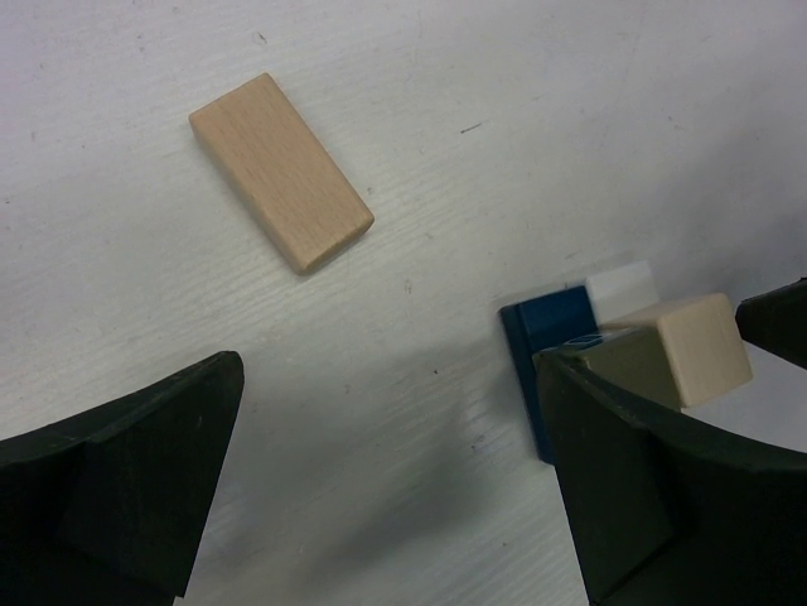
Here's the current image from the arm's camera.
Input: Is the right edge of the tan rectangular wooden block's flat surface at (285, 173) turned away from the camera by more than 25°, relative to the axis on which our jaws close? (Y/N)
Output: N
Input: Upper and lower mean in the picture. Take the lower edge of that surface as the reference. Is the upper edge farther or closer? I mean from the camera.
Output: farther
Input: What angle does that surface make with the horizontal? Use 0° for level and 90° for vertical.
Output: 3°
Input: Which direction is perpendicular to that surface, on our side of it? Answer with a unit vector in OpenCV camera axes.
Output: (0.23, -0.10, -0.97)
